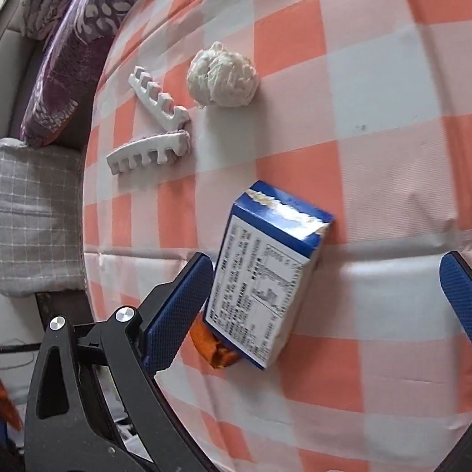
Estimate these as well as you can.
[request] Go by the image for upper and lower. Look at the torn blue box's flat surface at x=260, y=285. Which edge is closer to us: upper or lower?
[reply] The upper edge.
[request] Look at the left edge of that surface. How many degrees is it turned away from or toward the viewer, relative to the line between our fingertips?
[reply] 24° away from the viewer.
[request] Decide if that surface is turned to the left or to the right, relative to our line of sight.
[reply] To the left.
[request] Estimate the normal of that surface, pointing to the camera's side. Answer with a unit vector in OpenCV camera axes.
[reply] x=-0.67, y=0.07, z=-0.73
